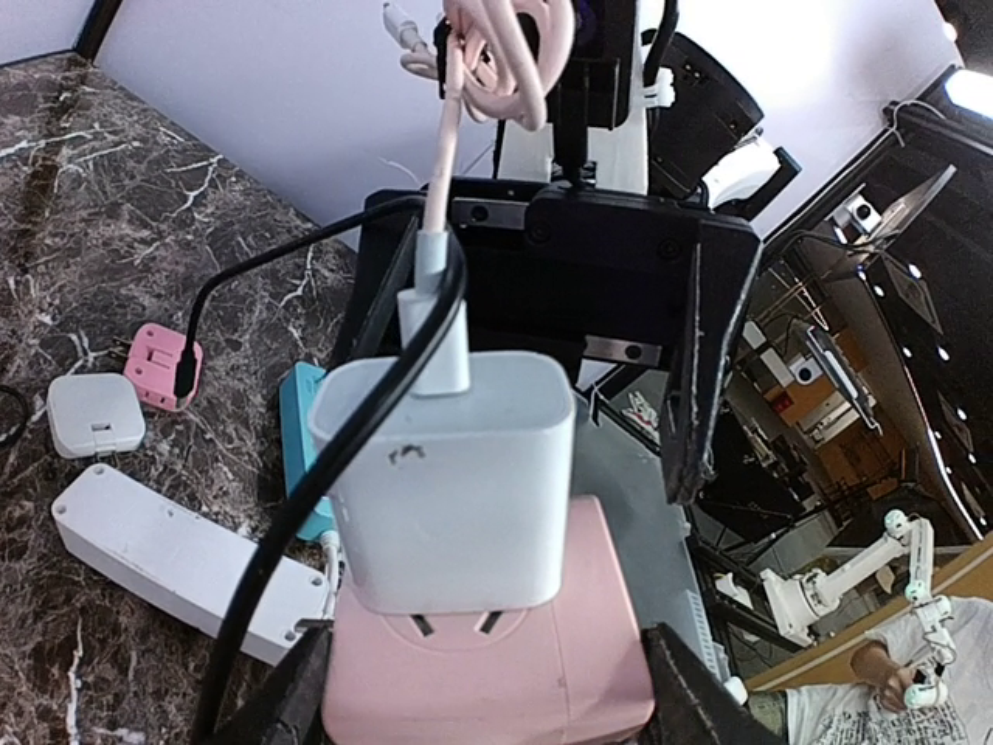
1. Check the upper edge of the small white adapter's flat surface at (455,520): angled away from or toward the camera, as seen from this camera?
toward
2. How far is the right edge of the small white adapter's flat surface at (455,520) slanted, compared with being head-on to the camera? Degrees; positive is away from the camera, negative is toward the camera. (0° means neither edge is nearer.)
3
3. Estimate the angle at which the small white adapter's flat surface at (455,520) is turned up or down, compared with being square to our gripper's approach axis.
2° down
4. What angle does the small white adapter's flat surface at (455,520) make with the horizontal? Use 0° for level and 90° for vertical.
79°
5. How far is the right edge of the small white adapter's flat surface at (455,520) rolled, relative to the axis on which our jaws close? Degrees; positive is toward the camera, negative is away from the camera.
-5
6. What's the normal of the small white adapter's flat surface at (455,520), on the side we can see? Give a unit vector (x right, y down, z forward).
(0.10, 0.43, -0.90)
